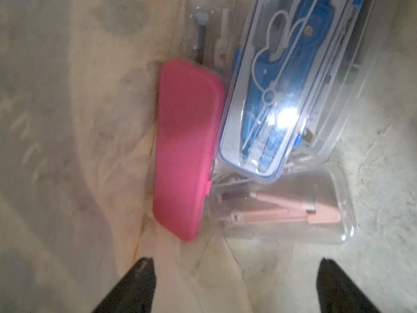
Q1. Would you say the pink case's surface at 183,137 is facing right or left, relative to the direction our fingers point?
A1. Left.

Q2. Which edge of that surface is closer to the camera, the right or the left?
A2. Right.

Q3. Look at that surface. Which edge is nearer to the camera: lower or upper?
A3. Upper.

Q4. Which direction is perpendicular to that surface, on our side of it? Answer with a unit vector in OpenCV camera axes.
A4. x=-0.56, y=0.42, z=-0.72

